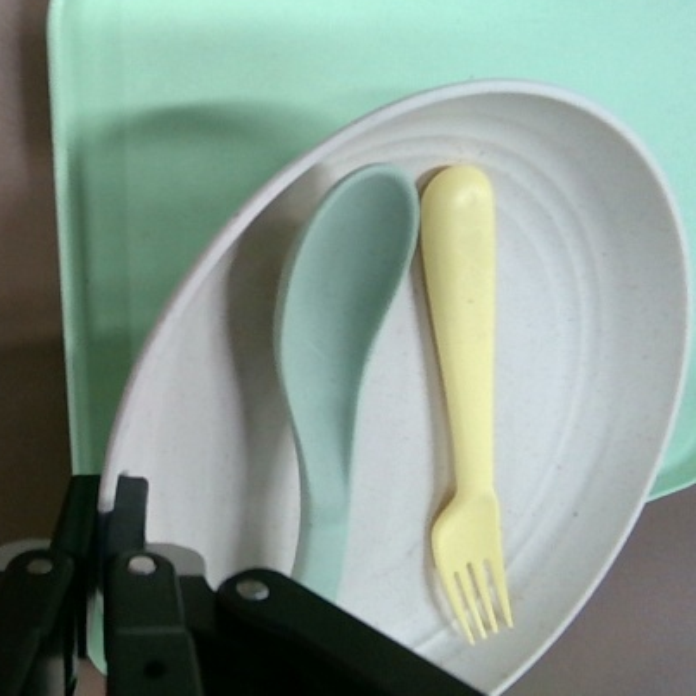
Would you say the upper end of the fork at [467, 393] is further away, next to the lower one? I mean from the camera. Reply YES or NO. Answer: NO
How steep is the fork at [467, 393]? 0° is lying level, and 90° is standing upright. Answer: 2°
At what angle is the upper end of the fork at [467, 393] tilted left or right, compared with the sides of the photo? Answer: 3° left
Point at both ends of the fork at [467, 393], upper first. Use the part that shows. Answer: [455, 166] and [478, 644]
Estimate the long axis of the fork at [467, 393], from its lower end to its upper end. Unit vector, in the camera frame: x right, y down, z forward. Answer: x=-0.09, y=-0.89, z=-0.45
